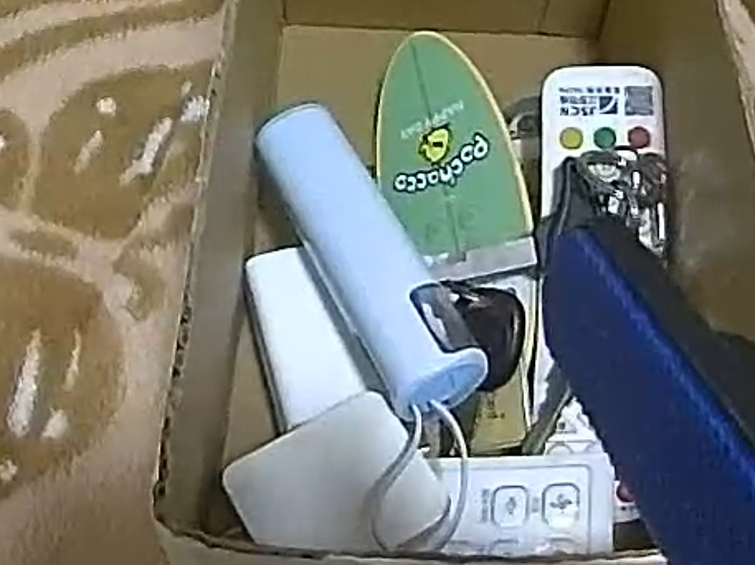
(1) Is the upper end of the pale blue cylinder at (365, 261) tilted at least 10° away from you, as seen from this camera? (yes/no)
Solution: yes
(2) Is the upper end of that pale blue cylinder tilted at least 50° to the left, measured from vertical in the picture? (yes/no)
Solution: no
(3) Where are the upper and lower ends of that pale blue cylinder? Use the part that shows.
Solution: (285, 110) and (444, 412)
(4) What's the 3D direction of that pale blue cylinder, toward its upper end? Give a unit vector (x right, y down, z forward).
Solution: x=-0.40, y=-0.76, z=0.52
